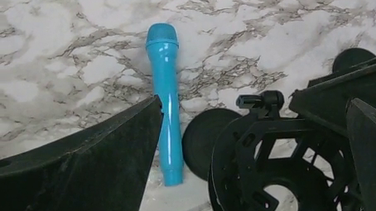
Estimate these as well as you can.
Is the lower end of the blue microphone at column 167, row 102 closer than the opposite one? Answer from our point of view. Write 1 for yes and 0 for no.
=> 1
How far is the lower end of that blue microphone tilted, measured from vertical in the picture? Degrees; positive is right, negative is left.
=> 5
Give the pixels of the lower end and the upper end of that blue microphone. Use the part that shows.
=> column 175, row 185 and column 161, row 23
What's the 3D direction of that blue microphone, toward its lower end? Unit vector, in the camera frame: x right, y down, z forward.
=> [0.11, 0.98, -0.17]
